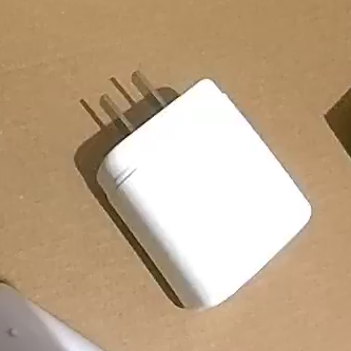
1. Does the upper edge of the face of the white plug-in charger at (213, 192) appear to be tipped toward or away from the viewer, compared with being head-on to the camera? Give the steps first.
Normal (right, down, forward): (0.25, -0.28, -0.93)
Result: Away.
